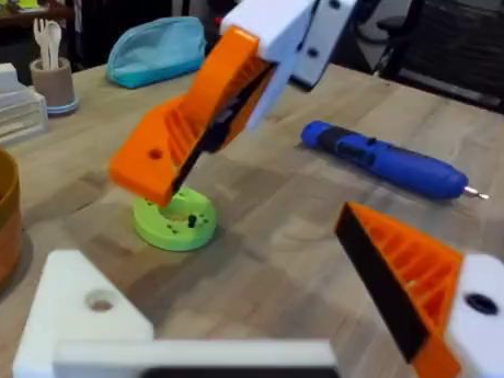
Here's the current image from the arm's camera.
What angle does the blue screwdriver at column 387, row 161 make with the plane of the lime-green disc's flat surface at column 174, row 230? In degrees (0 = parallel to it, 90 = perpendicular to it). 2°
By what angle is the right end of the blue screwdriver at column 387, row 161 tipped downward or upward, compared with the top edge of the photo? 23° downward
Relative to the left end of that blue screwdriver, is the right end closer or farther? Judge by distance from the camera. closer
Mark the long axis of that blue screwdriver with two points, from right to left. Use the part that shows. column 484, row 202 and column 305, row 126
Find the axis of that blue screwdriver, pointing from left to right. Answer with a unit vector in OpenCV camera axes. [0.81, 0.47, -0.36]
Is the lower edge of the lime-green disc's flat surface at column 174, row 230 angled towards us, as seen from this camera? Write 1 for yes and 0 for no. 1
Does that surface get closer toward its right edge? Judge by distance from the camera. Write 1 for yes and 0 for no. 0
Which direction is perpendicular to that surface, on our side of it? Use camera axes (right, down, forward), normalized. [0.22, -0.77, -0.60]
